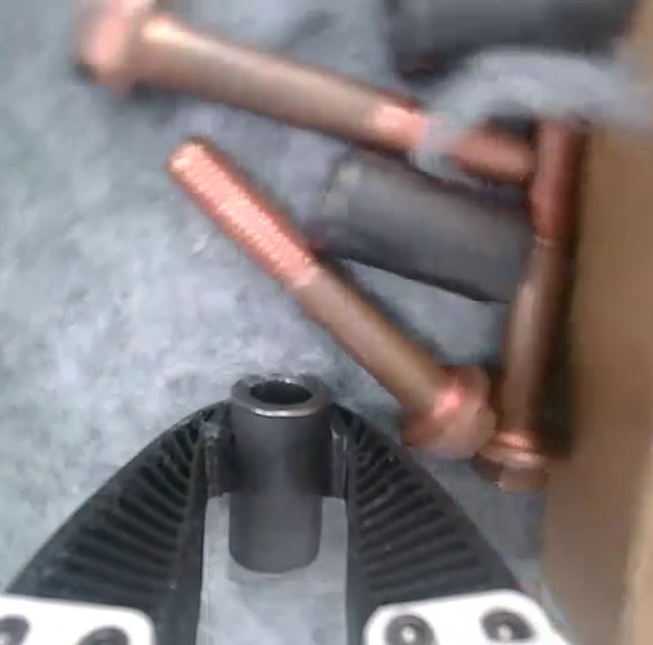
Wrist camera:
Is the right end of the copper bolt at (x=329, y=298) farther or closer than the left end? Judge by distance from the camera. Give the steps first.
Ends: right (x=480, y=446); left (x=176, y=149)
Axis, left to right (right, down, forward): x=0.70, y=0.68, z=0.22
Result: farther
